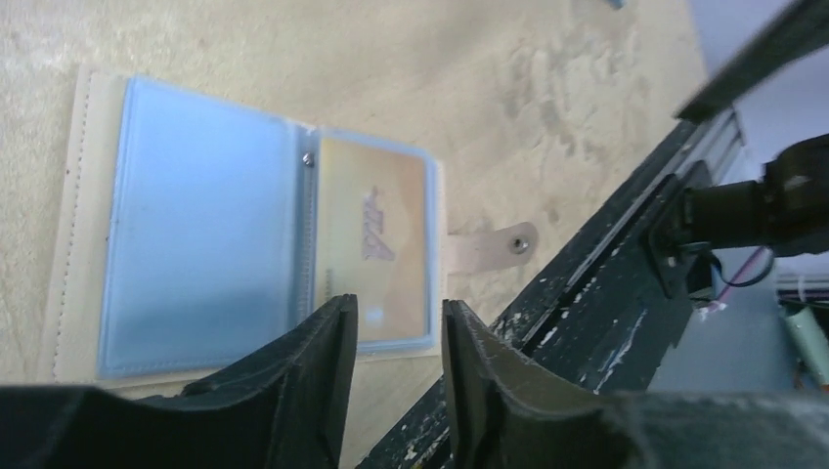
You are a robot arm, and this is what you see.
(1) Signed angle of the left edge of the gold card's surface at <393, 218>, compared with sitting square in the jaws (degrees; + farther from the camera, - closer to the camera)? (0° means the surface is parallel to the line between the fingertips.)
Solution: -36
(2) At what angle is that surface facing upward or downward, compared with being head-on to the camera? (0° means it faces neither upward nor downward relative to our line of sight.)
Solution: Up by 7 degrees
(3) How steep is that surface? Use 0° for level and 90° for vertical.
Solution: 4 degrees
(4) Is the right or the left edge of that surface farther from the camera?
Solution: Right
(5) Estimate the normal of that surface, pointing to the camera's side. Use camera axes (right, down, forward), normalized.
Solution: (0.58, -0.07, -0.81)
